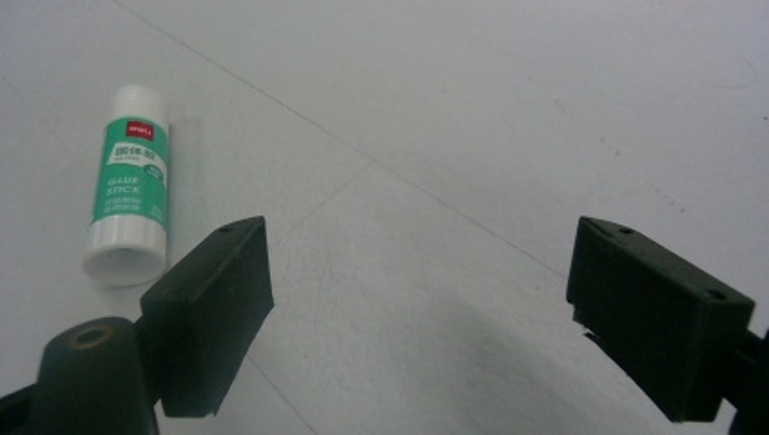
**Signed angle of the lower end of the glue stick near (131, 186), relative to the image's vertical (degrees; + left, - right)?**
5

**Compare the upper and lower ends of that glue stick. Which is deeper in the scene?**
Upper

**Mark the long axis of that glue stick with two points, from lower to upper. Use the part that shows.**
(122, 285) and (140, 86)

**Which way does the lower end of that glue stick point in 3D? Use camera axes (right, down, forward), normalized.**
x=0.27, y=0.81, z=-0.52

